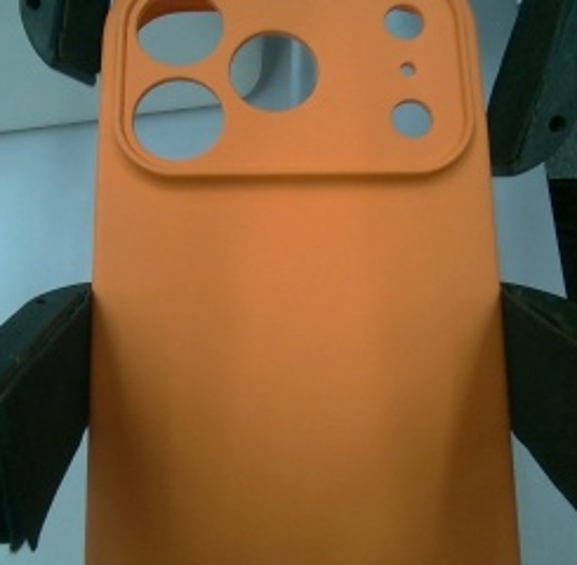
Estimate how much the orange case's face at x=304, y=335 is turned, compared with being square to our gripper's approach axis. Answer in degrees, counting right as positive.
0
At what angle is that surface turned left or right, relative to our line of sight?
Right by 7 deg
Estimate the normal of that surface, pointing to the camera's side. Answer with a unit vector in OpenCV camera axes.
x=0.09, y=-0.13, z=-0.99
